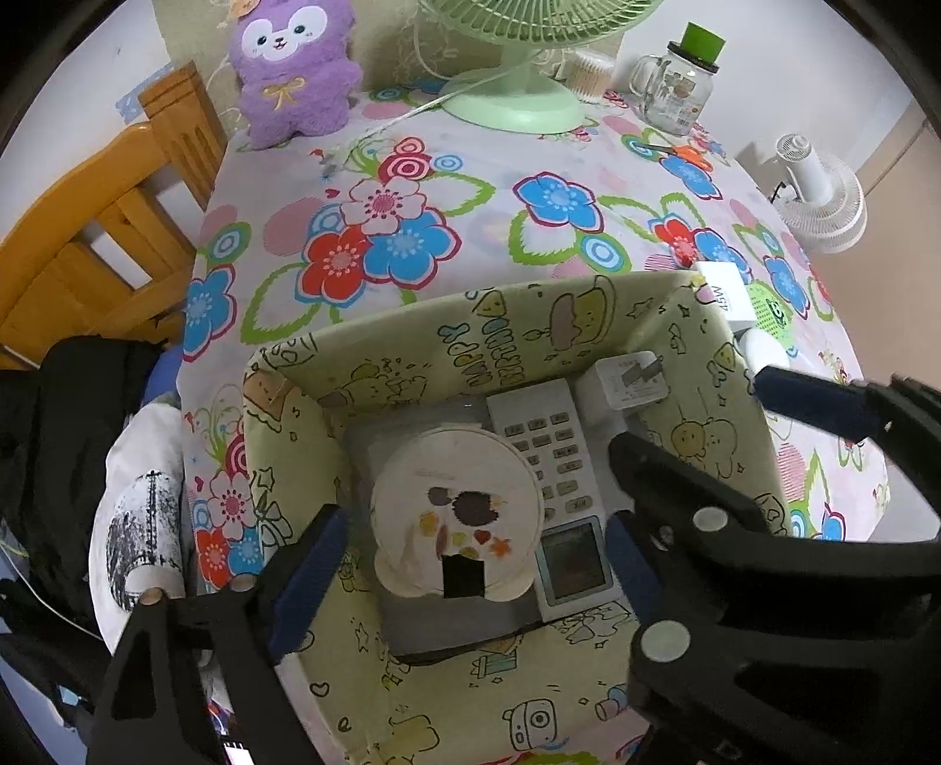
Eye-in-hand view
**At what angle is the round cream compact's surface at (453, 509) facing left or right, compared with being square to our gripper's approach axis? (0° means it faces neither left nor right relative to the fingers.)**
2° right

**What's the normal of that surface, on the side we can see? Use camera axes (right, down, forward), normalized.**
(0.03, -0.33, -0.94)

